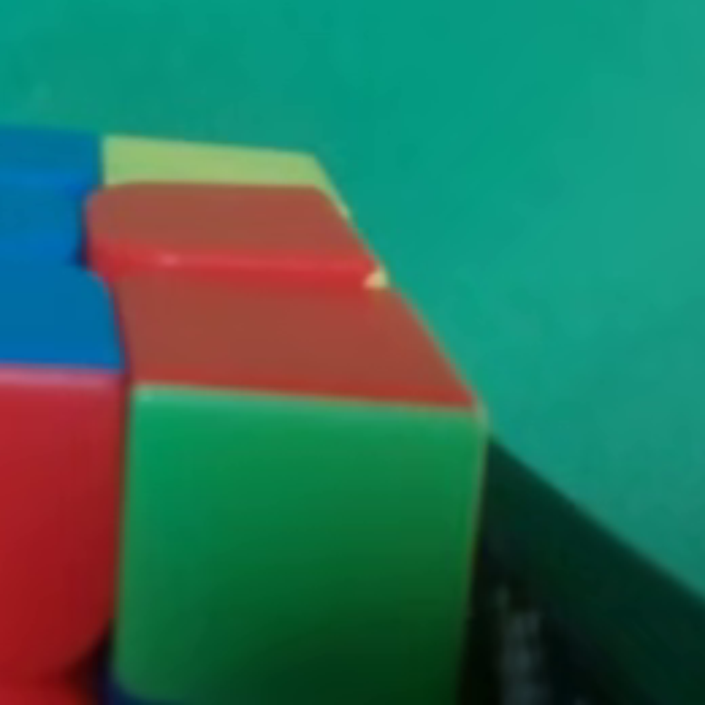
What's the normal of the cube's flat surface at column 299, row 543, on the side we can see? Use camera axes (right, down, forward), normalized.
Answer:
(0.18, 0.35, -0.92)
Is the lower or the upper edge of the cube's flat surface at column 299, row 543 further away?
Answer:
Lower.
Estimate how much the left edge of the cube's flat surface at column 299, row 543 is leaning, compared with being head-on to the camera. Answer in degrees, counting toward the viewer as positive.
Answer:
9
